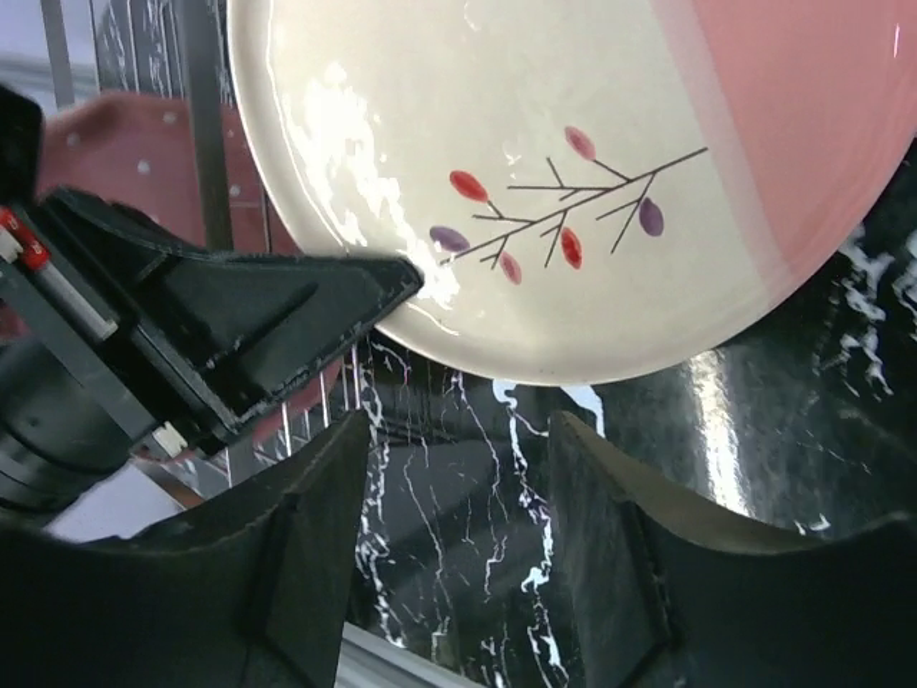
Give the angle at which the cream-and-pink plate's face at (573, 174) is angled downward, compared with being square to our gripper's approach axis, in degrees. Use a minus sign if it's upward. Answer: -29
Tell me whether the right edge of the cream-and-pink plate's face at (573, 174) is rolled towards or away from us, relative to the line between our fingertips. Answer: Towards us
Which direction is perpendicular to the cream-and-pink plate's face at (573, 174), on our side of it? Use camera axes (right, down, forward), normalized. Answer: [-0.25, 0.34, -0.91]
